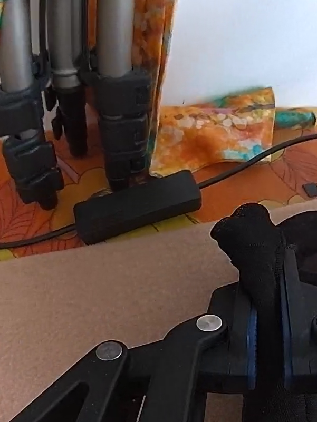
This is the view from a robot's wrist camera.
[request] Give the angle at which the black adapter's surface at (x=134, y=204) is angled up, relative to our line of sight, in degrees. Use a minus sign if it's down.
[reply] 30
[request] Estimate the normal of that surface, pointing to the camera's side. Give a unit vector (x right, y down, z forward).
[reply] [-0.11, -0.47, -0.88]
